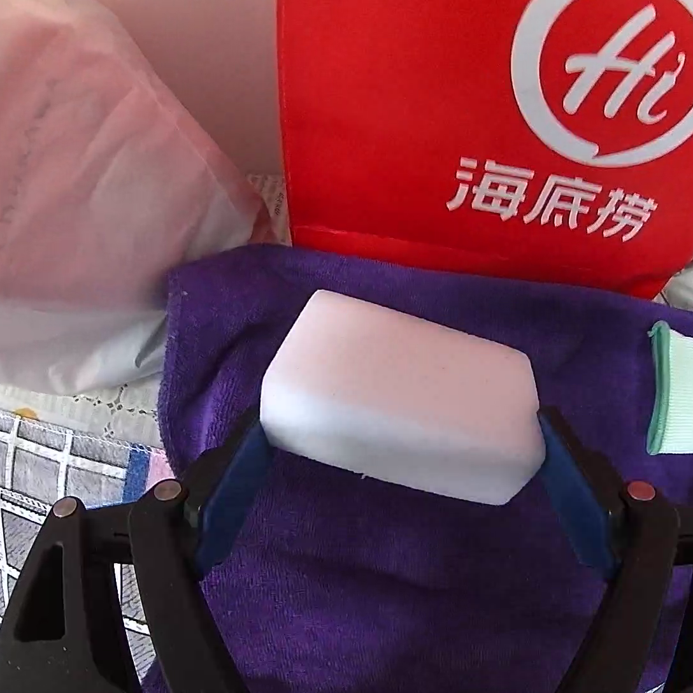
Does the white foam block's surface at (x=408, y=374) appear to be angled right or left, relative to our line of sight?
right
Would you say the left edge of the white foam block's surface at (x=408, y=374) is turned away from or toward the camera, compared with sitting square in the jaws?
toward the camera
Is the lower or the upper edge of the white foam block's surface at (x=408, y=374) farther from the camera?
the upper edge
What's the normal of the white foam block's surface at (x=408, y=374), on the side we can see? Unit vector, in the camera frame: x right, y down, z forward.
[0.12, -0.63, -0.77]
